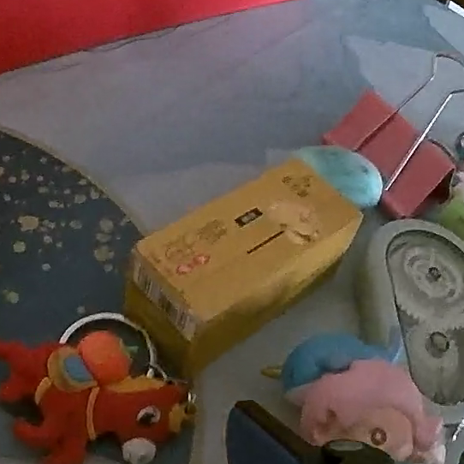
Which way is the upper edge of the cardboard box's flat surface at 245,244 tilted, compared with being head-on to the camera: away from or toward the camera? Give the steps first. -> Normal (right, down, forward): (0.24, -0.63, -0.74)
Result: away
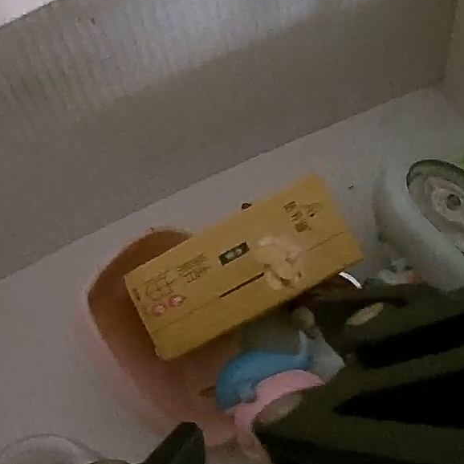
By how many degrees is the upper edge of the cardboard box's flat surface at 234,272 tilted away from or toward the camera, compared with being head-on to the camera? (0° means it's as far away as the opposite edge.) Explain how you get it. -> Normal (right, down, forward): (-0.07, -0.18, -0.98)
Result: away by 6°
